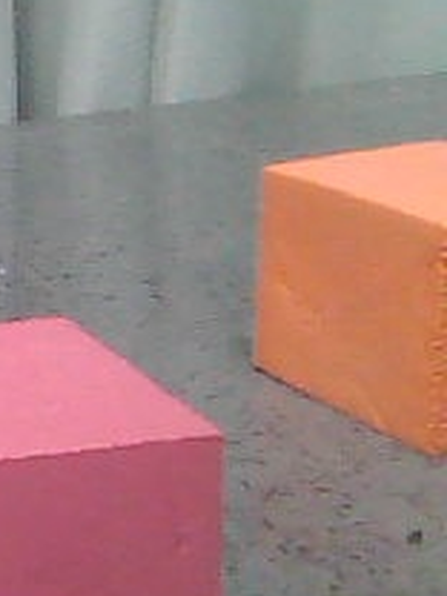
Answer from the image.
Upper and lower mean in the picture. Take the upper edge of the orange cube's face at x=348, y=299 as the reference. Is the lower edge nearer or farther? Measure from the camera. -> Farther
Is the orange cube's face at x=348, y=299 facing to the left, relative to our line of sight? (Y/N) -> Y
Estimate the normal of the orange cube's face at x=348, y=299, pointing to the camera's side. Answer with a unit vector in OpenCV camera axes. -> x=-0.80, y=0.19, z=-0.56
